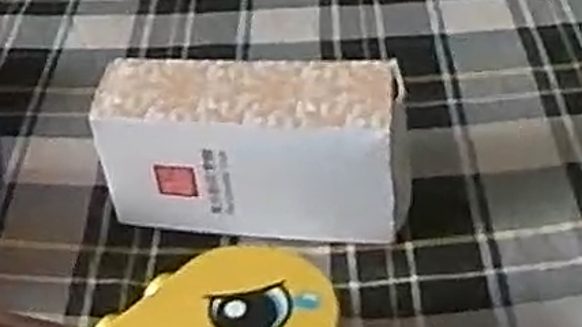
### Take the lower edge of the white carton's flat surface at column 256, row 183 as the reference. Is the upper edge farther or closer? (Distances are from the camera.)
closer

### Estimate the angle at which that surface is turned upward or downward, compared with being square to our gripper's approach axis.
5° downward

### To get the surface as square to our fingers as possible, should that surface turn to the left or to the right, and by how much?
turn it 6° to the right

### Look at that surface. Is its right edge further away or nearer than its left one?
nearer

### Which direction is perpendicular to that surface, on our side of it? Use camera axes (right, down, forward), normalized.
(-0.14, 0.63, -0.76)

